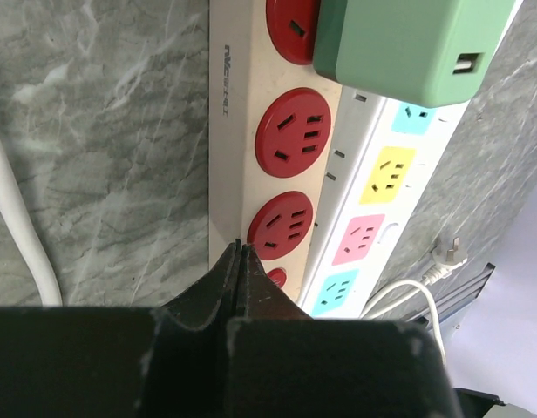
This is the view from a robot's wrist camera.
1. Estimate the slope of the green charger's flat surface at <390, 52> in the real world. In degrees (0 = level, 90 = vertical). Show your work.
Normal (right, down, forward): [-0.82, 0.28, -0.51]
Up: [0.56, 0.49, -0.67]
Result: 89 degrees.
